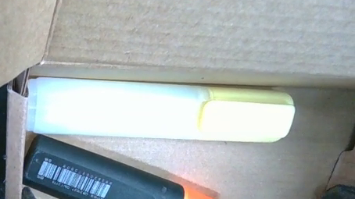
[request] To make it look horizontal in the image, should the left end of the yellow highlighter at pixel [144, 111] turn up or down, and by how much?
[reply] Turn it down by 3 deg
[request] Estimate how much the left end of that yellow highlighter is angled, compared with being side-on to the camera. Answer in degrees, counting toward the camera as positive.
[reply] 26
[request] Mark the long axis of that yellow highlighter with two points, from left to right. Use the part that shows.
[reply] [27, 105] and [293, 119]
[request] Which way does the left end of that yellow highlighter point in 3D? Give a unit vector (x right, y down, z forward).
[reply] (-0.88, -0.08, -0.46)
